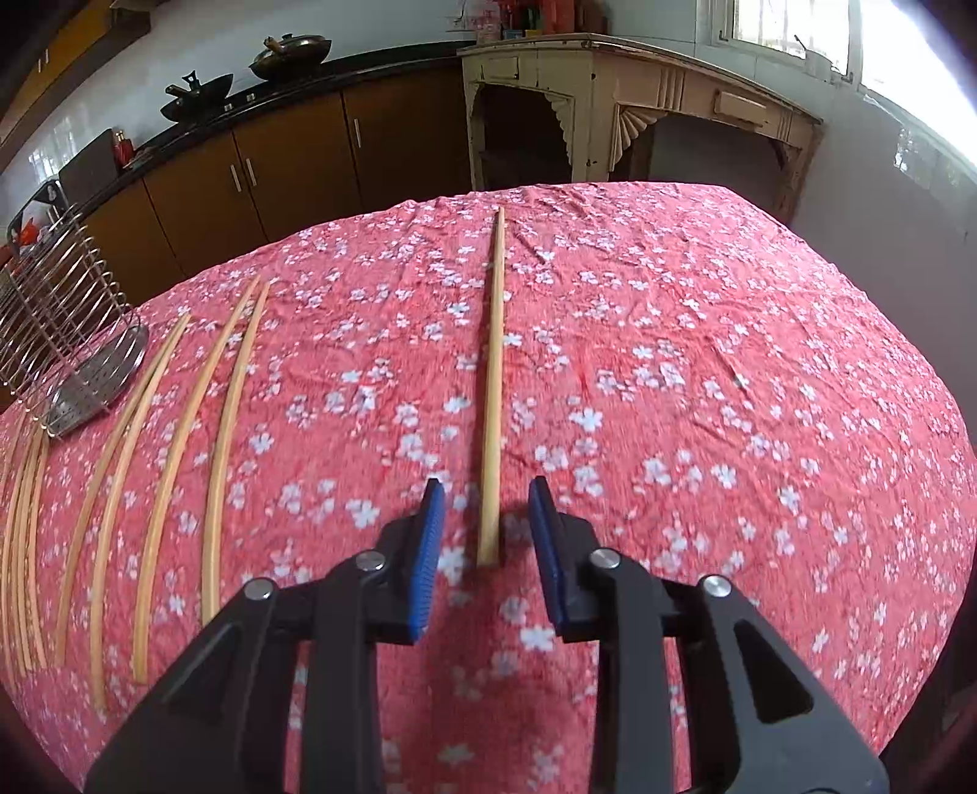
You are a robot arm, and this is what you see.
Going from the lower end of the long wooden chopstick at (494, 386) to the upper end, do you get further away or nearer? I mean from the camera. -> further away
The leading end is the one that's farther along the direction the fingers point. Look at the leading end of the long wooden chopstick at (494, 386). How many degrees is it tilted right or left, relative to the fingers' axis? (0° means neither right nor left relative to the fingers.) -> right by 3 deg
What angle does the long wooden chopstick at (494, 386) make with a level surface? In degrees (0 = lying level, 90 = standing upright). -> 0 deg
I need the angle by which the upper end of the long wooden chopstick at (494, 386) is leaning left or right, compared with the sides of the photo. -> right by 2 deg
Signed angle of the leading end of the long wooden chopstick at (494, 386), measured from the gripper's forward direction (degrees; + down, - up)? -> -37
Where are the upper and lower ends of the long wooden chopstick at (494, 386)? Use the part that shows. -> (500, 206) and (487, 566)
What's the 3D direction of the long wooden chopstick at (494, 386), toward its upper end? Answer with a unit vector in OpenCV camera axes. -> x=0.04, y=-0.78, z=0.63
